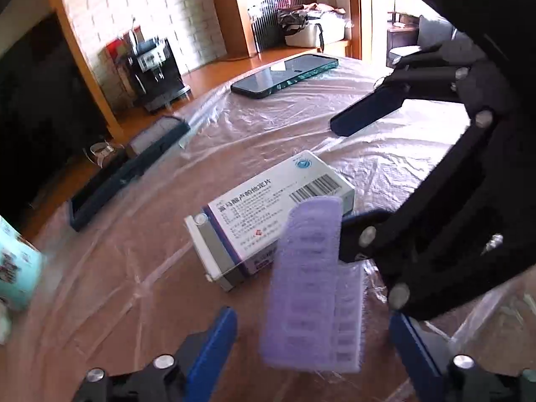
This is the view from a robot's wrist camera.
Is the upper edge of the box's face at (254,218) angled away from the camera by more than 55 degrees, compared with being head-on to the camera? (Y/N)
N
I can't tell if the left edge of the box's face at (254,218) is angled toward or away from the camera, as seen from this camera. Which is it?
away from the camera
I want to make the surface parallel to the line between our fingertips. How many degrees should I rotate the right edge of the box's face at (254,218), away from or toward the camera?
turn it 5 degrees away from the camera
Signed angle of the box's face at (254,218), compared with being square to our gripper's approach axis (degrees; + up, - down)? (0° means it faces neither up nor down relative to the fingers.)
45
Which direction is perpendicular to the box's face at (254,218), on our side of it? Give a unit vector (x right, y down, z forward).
x=-0.21, y=-0.64, z=-0.74
